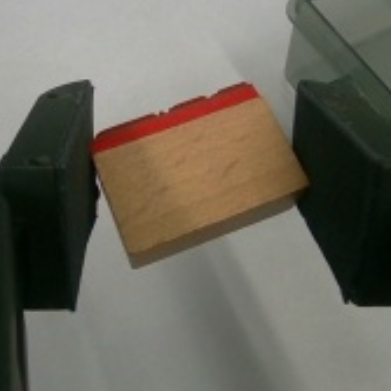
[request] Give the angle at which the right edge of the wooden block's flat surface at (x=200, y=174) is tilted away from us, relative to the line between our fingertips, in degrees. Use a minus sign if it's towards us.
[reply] 0
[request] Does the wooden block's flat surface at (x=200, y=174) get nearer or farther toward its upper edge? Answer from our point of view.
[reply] farther
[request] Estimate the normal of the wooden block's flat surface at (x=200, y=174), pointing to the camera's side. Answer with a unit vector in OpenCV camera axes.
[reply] x=0.08, y=-0.24, z=-0.97
